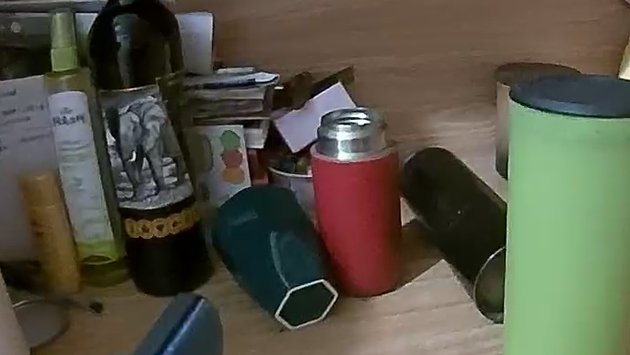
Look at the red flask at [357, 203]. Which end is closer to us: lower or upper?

Upper.

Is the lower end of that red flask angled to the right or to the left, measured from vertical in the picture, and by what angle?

6° right.

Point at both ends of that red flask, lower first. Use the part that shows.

[368, 297] and [348, 109]

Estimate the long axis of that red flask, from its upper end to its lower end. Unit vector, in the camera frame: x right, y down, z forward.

x=0.12, y=0.94, z=0.32

